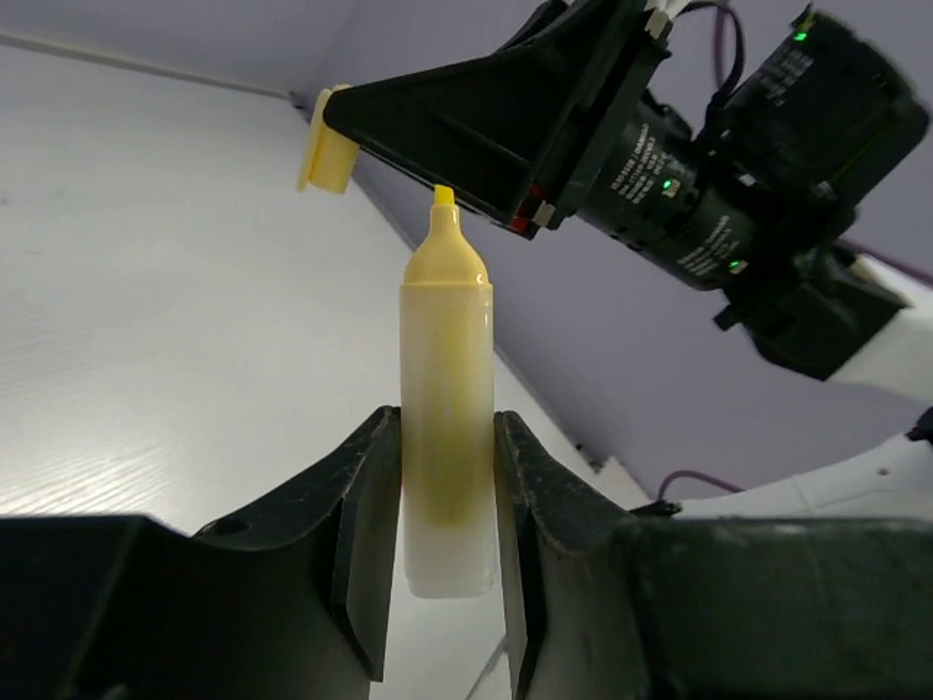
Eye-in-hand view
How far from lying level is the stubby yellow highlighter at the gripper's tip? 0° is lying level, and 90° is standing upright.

37°.

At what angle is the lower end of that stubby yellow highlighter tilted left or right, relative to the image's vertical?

Right by 1°.

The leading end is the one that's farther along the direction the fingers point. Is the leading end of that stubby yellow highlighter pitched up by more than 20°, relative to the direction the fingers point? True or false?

True.

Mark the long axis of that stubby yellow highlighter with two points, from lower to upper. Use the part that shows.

(453,597) and (442,185)

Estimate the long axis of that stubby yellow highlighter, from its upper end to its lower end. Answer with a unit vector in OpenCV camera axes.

[0.02, 1.00, 0.04]

